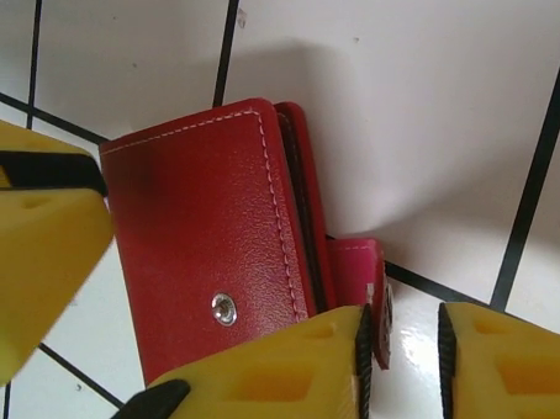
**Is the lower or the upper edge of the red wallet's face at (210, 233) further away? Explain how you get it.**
Normal (right, down, forward): [-0.61, 0.24, -0.76]
Result: lower

